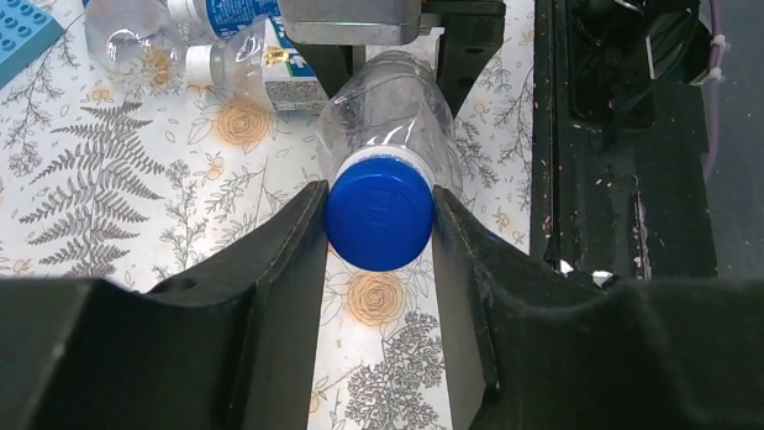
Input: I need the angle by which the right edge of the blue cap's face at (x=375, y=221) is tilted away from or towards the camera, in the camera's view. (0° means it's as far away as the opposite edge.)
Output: 5° towards the camera.
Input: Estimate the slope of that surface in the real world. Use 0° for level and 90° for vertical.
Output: 38°.
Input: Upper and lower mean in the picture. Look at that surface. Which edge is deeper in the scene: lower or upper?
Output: The lower edge.
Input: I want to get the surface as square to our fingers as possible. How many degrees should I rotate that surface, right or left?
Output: Turn it 4° right.
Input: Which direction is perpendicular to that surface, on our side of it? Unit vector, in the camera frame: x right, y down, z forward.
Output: (-0.07, 0.36, -0.93)
